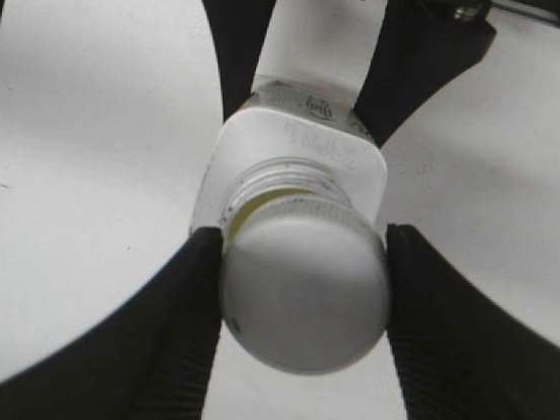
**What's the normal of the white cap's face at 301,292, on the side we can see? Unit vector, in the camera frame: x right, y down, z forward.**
x=-0.07, y=0.21, z=-0.97

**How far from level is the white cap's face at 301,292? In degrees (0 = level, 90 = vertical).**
7°.

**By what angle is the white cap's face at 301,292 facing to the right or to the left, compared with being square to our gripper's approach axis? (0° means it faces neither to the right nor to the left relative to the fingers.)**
2° to the left.

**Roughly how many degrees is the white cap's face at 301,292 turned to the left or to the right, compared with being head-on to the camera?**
2° to the left.

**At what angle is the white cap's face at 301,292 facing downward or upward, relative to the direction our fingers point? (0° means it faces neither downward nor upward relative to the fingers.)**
18° upward.

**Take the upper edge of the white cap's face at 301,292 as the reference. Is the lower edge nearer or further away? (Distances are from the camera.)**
Further away.

